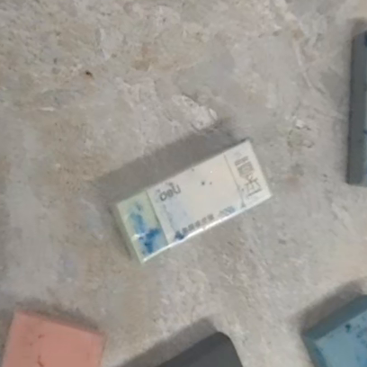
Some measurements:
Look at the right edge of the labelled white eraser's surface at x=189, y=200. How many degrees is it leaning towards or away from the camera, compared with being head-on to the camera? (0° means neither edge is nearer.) Away from the camera by 17 deg
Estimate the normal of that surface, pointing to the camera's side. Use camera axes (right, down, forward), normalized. (0.28, -0.01, -0.96)
